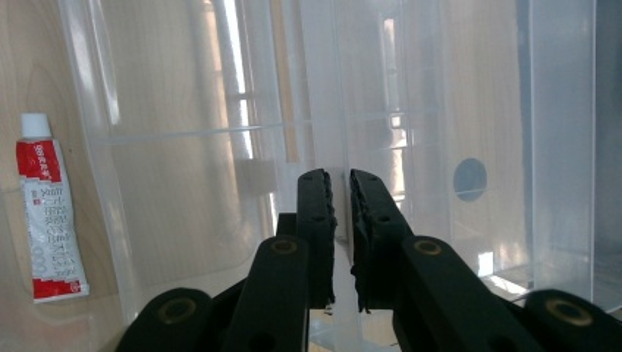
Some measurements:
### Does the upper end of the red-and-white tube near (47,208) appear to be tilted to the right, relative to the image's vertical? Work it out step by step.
Ends: upper (33,113); lower (61,302)
Result: nope

